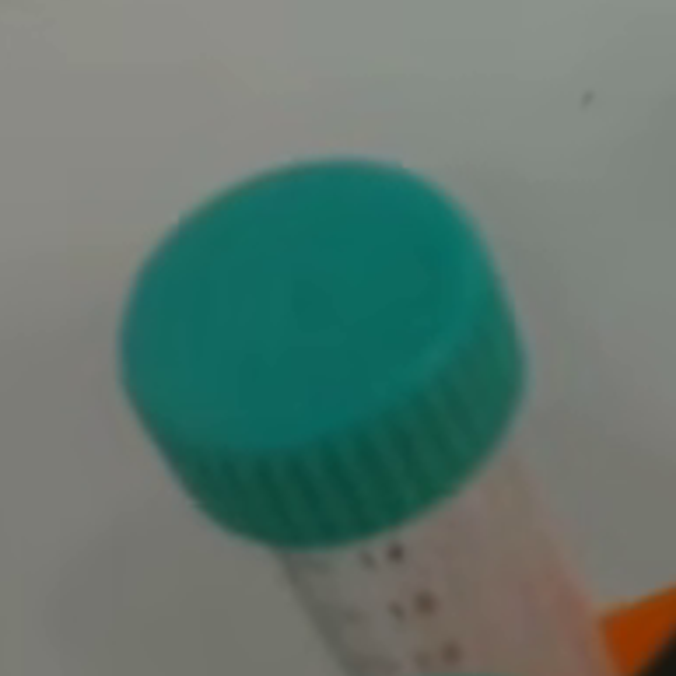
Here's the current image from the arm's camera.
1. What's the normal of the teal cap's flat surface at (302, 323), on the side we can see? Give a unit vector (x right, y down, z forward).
x=-0.30, y=-0.47, z=-0.83
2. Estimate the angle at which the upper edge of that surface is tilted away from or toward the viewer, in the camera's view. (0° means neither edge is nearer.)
30 degrees away
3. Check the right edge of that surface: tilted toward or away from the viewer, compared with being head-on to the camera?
toward
